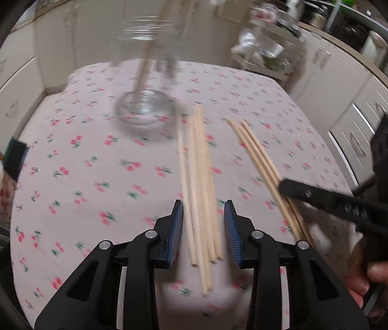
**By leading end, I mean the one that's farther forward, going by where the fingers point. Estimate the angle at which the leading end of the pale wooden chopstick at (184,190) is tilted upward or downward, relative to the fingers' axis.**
Up by 42 degrees.

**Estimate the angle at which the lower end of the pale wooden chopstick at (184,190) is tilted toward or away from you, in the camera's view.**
Toward by 30 degrees.

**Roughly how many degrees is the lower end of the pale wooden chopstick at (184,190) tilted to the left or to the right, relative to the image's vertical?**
Right by 6 degrees.

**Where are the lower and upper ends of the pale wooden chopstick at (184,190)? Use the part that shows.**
(194,265) and (178,115)

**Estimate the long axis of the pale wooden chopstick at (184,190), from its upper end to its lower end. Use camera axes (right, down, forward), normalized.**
(0.12, 0.83, -0.54)

